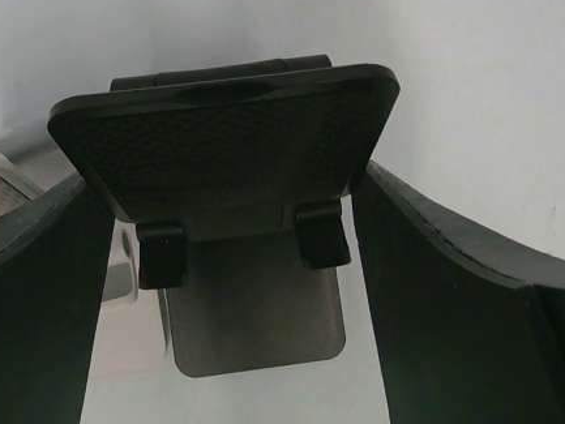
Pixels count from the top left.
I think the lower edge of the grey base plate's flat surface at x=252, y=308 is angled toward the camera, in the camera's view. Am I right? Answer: no
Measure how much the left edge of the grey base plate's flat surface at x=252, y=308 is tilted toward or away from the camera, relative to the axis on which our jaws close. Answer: 2 degrees away from the camera
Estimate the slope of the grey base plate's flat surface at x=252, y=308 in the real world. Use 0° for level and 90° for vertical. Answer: 5 degrees
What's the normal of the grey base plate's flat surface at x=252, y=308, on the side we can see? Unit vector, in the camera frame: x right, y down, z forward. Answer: [0.05, 0.13, -0.99]
